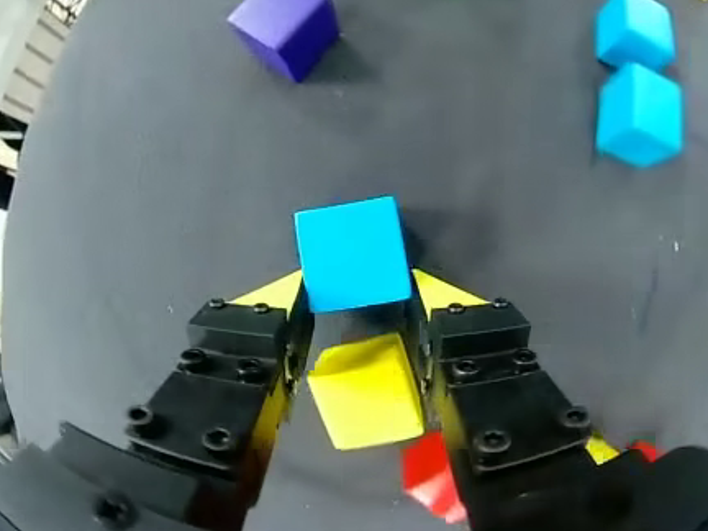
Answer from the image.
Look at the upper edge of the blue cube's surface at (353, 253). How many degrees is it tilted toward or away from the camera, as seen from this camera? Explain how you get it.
Normal (right, down, forward): (-0.08, 0.09, -0.99)
Result: toward by 3°
